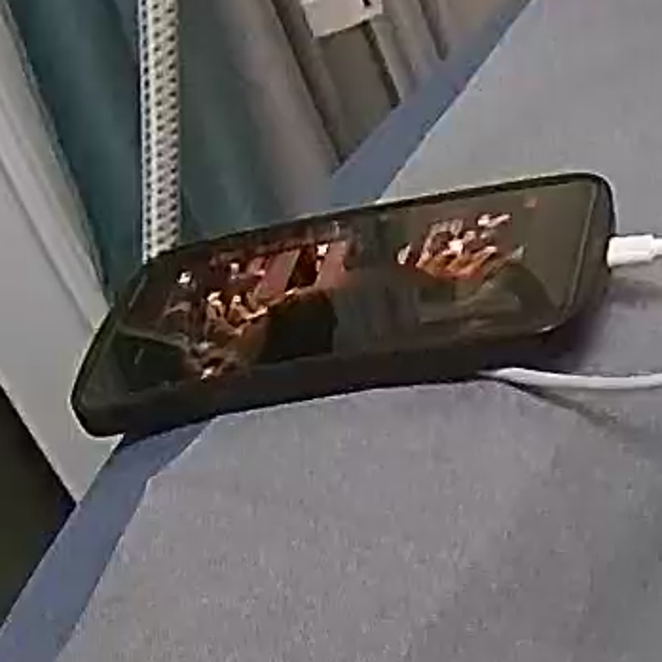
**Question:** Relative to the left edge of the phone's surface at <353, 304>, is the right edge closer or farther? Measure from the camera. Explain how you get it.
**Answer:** Normal (right, down, forward): (-0.33, -0.77, -0.54)
Result: Closer.

